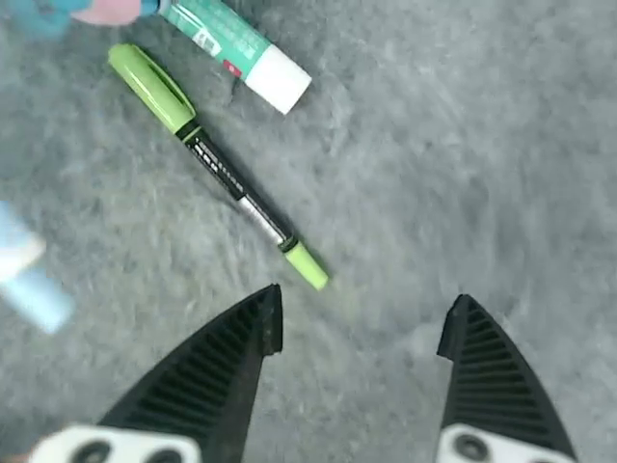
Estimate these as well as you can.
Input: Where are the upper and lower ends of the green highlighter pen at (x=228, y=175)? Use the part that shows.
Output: (x=115, y=44) and (x=324, y=286)
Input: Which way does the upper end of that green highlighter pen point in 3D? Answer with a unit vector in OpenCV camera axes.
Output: (-0.62, -0.74, -0.26)
